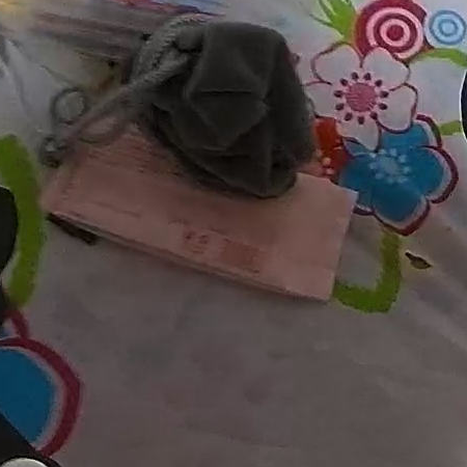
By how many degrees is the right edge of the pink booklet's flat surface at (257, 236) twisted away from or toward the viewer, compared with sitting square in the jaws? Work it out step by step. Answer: Normal (right, down, forward): x=0.02, y=-0.27, z=-0.96
Line between the fingertips: x=1.00, y=-0.02, z=0.06
Result: 2° toward
